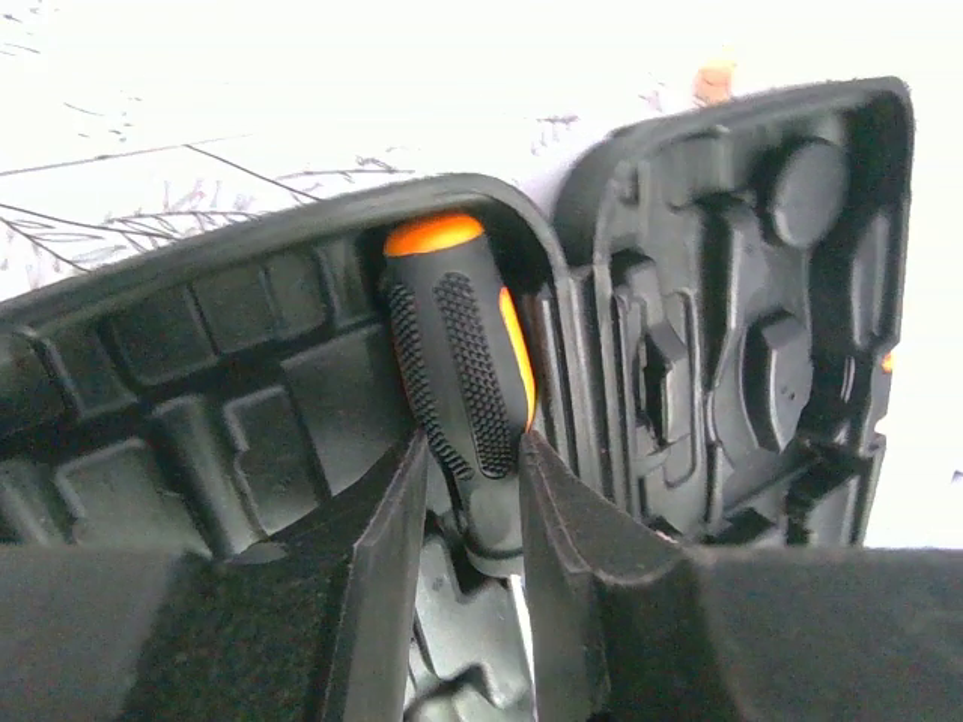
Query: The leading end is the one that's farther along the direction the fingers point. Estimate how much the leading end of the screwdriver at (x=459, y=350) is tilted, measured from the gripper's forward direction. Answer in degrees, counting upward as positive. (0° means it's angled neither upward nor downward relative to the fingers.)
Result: 67
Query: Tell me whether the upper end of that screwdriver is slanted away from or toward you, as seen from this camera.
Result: Toward.
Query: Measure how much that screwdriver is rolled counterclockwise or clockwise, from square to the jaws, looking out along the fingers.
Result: 11° CCW.
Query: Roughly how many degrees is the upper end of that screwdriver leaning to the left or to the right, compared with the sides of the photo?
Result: 12° left.
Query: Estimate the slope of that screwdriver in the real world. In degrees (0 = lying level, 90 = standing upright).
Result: 4°.
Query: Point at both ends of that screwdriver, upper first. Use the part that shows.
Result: (x=430, y=216) and (x=488, y=481)
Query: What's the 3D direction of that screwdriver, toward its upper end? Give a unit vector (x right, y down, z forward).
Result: [-0.18, -0.88, -0.44]
